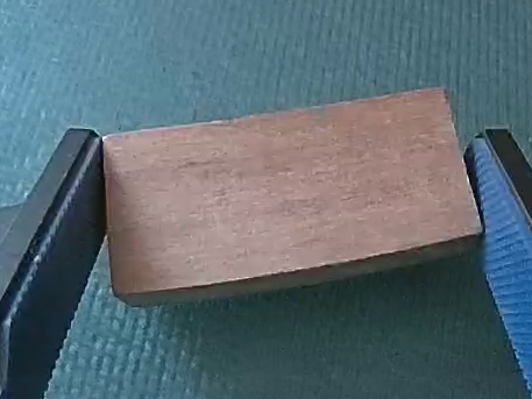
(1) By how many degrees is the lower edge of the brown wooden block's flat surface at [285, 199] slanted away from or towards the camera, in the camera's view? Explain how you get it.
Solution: Normal (right, down, forward): (-0.01, -0.27, -0.96)
Result: towards by 16°
